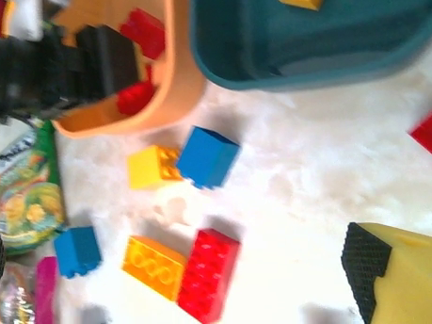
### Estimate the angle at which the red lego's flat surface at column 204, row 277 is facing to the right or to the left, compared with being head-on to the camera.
Left by 31 degrees

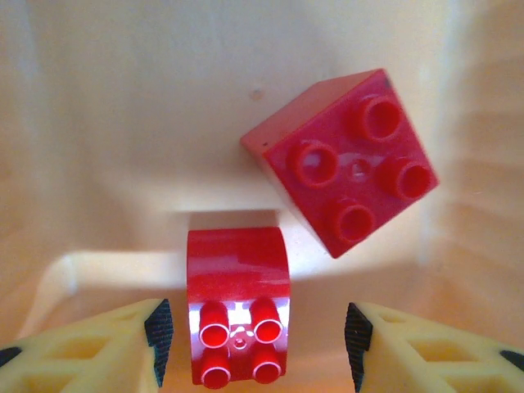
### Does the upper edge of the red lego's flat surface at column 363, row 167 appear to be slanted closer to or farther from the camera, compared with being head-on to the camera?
Closer

